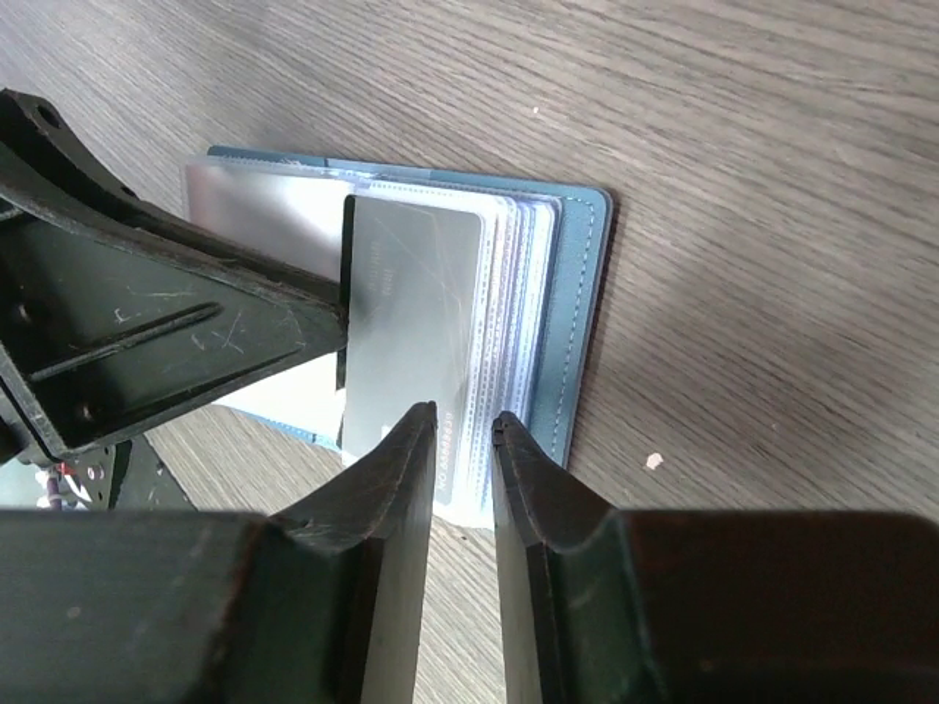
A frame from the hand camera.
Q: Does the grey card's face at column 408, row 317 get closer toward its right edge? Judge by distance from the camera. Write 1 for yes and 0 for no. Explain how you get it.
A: Normal (right, down, forward): x=-0.59, y=0.19, z=-0.78
Result: 1
